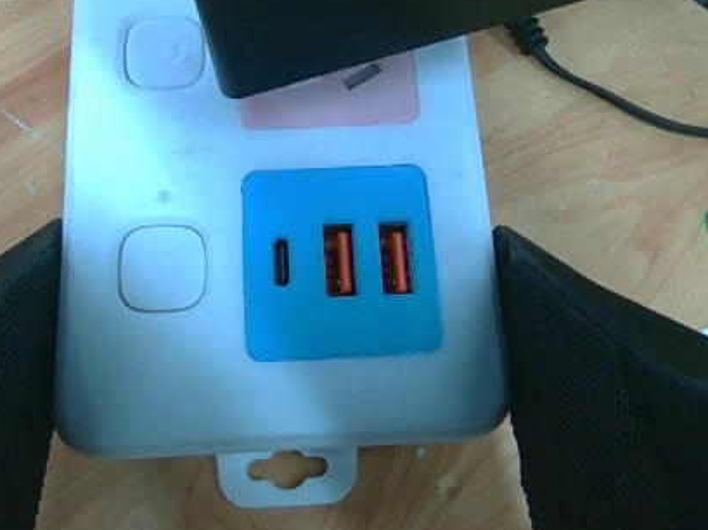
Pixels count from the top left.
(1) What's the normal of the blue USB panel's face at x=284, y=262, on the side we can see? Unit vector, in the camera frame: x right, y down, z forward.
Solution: (0.10, -0.19, -0.98)
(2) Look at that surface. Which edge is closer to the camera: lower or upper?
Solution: the lower edge
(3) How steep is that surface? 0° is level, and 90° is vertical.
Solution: 1 degree
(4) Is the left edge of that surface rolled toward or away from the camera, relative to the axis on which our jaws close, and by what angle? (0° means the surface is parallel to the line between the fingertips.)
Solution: toward the camera by 1 degree
